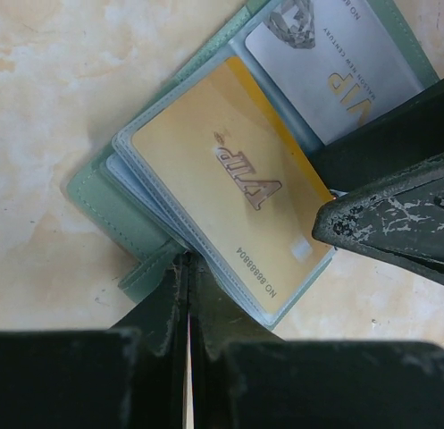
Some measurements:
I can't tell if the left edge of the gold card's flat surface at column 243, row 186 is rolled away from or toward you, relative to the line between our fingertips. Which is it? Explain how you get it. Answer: Normal (right, down, forward): x=0.40, y=0.03, z=-0.92
Line between the fingertips: x=1.00, y=0.00, z=0.08
Result: Toward.
